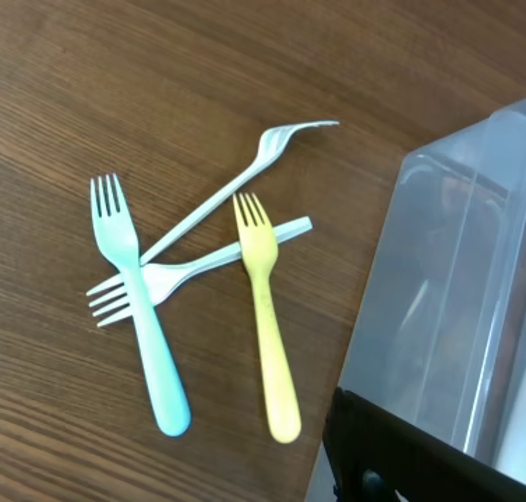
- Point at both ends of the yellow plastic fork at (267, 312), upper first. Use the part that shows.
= (247, 192) and (287, 442)
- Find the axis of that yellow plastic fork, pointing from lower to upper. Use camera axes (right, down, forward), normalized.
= x=-0.15, y=-0.99, z=0.04
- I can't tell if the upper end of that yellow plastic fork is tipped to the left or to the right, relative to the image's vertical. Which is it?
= To the left.
